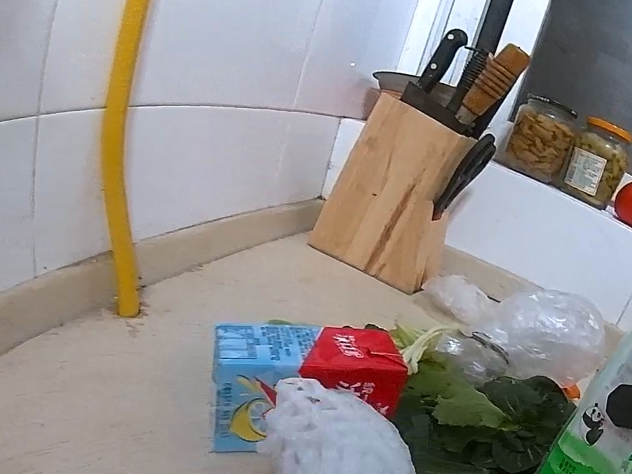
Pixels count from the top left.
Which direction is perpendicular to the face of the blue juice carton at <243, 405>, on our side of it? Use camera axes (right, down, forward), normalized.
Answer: x=0.20, y=0.35, z=-0.91
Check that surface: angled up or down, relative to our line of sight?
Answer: down
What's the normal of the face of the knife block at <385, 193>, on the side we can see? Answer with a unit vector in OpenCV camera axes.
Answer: x=-0.61, y=0.12, z=-0.79
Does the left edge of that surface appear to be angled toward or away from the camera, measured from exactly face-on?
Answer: away
